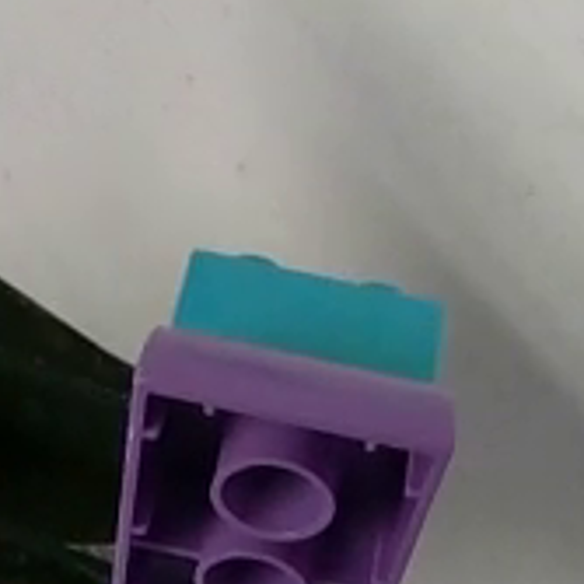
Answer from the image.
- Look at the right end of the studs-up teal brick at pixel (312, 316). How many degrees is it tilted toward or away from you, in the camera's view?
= away from me by 2°
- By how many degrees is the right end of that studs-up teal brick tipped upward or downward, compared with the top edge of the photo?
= downward by 13°
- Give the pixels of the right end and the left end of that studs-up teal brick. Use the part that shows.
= (443, 347) and (181, 286)
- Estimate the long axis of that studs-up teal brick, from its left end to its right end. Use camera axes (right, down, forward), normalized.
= [0.97, 0.22, 0.02]
